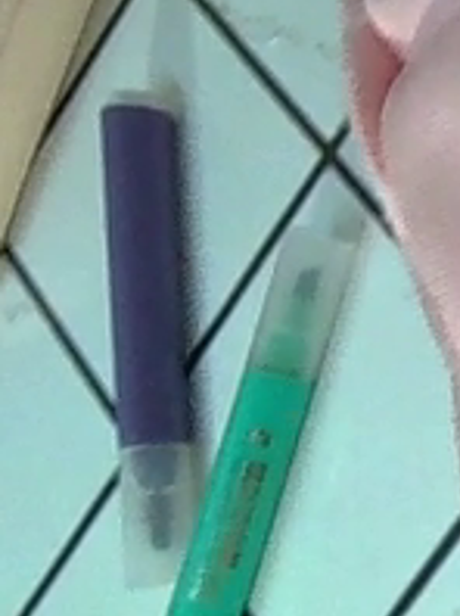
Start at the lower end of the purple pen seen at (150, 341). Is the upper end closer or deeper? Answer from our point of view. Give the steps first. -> Ends: upper (141, 94); lower (160, 586)
Axis, lower to upper (right, down, forward): [-0.03, -0.97, 0.26]
Result: Deeper
